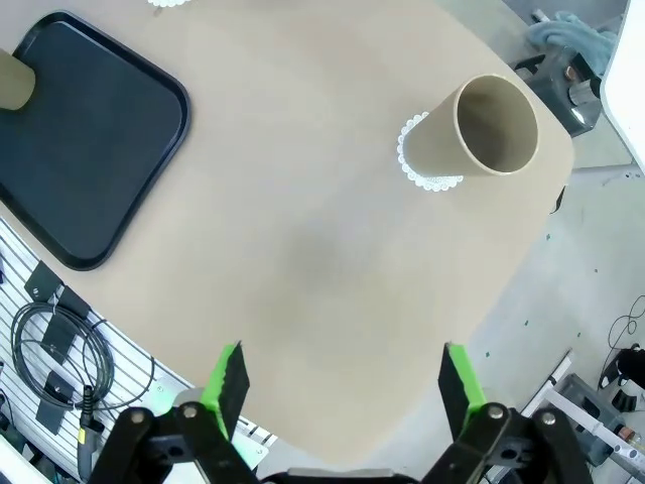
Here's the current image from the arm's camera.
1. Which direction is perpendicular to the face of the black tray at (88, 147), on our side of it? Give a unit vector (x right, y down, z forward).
(0.09, 0.09, -0.99)
